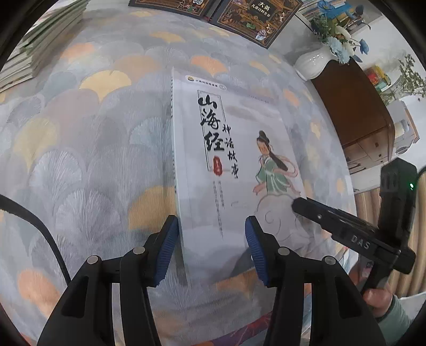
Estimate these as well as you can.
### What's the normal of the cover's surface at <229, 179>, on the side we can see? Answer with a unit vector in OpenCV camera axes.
[0.44, -0.29, -0.85]

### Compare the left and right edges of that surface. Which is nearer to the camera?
left

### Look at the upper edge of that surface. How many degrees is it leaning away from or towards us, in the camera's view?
17 degrees away

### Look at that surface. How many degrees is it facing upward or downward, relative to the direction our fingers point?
33 degrees up

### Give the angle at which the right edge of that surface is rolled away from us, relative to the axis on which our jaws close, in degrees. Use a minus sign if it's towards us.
24

